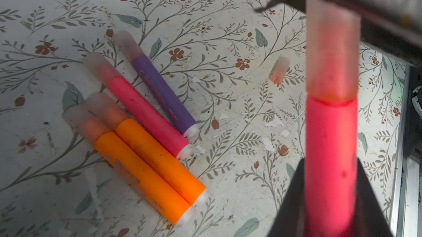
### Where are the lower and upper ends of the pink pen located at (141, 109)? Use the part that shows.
(188, 157) and (86, 55)

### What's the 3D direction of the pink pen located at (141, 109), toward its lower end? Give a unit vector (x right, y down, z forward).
[0.70, 0.68, -0.22]

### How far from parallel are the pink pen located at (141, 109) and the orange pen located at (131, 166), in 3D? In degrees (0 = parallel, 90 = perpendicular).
1°

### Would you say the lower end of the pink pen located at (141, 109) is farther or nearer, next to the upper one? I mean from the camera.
Nearer

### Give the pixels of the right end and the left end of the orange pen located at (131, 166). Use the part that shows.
(186, 220) and (71, 107)

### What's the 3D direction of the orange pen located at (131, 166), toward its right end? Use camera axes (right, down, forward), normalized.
[0.71, 0.67, -0.21]

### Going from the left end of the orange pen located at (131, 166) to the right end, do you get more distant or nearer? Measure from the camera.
Nearer

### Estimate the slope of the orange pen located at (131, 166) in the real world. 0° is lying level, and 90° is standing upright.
0°

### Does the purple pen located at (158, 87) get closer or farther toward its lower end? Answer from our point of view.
Closer

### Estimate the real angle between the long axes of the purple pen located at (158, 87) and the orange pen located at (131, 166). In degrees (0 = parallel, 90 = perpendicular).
8°

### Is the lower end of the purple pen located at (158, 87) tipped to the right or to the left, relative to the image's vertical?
To the right

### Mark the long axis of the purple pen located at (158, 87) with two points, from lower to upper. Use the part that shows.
(194, 136) and (117, 32)

